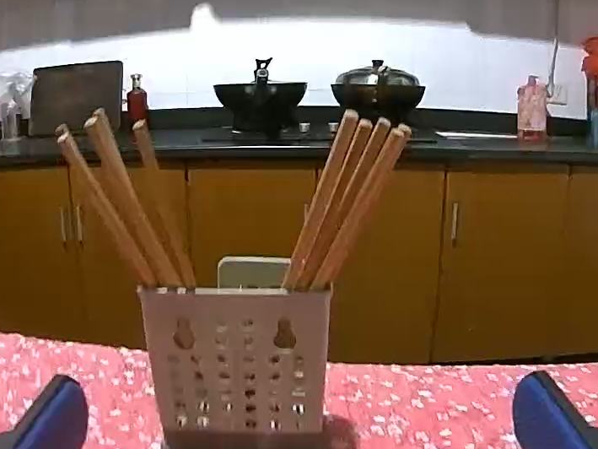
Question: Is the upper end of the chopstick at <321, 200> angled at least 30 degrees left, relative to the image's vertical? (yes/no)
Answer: no

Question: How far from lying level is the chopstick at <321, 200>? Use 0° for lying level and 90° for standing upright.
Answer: 64 degrees

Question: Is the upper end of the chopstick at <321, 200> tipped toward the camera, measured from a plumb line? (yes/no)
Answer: yes

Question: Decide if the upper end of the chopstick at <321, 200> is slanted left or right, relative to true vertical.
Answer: right

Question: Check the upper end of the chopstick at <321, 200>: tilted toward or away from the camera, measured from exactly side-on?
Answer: toward

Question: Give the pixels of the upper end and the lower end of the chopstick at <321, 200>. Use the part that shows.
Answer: <354, 110> and <287, 289>

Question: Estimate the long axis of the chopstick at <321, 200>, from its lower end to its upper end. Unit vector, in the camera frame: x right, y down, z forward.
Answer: x=0.28, y=-0.78, z=-0.55

